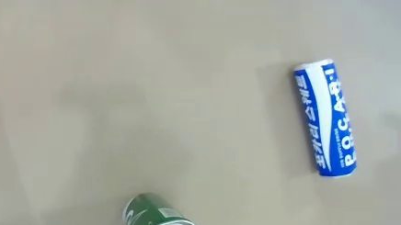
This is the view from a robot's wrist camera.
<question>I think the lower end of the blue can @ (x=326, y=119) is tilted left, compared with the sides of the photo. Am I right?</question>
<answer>No.</answer>
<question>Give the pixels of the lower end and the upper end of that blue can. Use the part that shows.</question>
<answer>(x=337, y=177) and (x=310, y=62)</answer>
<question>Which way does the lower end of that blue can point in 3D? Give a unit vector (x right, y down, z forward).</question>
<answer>(0.30, 0.95, 0.06)</answer>
